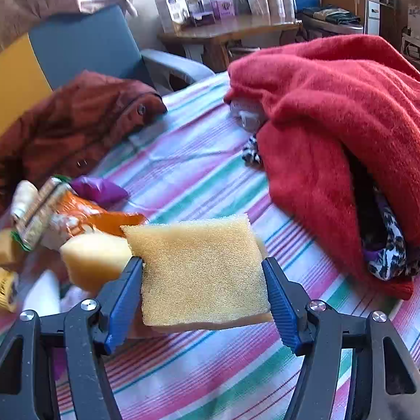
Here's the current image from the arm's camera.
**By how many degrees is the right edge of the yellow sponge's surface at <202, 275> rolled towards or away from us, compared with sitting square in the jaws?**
1° away

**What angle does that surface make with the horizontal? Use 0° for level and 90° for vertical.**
19°

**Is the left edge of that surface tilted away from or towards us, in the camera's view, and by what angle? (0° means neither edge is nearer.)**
1° towards

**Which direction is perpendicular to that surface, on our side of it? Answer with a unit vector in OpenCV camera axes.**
(0.04, -0.37, -0.93)

